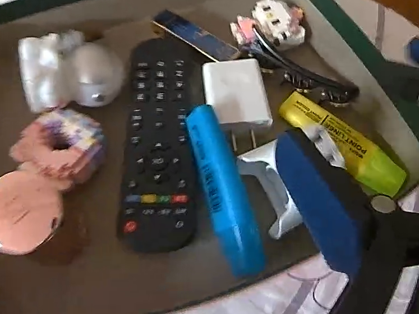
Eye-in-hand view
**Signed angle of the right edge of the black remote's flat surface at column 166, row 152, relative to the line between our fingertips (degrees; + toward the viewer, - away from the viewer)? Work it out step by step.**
Normal (right, down, forward): x=0.02, y=-0.34, z=-0.94
Line between the fingertips: x=0.97, y=-0.04, z=0.24
Result: 11

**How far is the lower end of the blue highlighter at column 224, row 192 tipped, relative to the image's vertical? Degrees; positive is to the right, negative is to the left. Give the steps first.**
Ends: lower column 248, row 278; upper column 198, row 105
Result: 16

